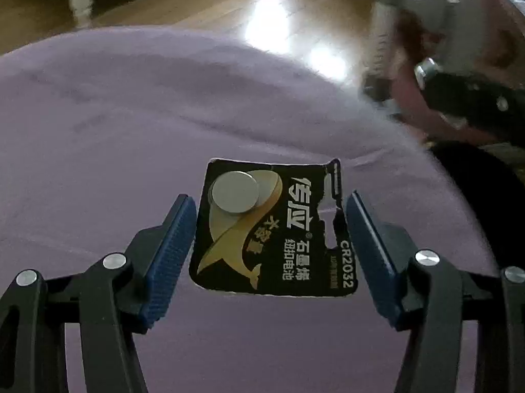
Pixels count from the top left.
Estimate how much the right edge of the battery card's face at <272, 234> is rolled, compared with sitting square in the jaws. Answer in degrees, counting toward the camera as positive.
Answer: -3
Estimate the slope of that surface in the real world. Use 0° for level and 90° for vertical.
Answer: 8 degrees.
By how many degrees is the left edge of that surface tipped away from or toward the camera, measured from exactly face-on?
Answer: 4 degrees toward the camera.
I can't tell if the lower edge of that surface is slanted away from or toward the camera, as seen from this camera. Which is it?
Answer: Toward the camera.
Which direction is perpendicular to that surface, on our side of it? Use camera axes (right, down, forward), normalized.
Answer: [0.03, -0.44, -0.90]
